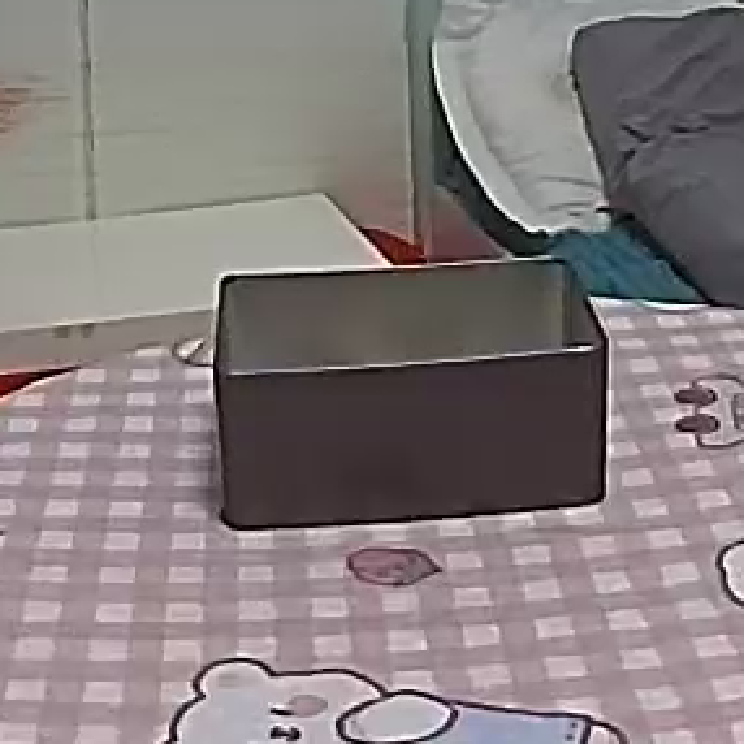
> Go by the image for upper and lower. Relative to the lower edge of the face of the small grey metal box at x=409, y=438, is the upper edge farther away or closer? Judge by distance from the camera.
Closer.
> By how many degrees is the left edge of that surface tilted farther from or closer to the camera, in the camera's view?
Closer to the camera by 6 degrees.
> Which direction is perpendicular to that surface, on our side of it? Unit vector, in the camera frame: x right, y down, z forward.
[0.07, 0.44, -0.90]
